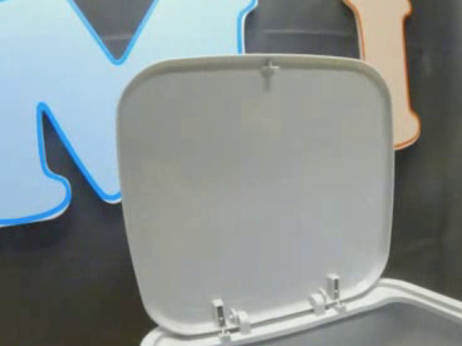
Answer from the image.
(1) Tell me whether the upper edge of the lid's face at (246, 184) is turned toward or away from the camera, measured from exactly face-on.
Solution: toward the camera
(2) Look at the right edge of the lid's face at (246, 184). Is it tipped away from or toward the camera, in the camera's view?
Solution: away from the camera
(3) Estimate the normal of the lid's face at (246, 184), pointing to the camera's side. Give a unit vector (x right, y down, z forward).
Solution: x=0.34, y=0.13, z=-0.93
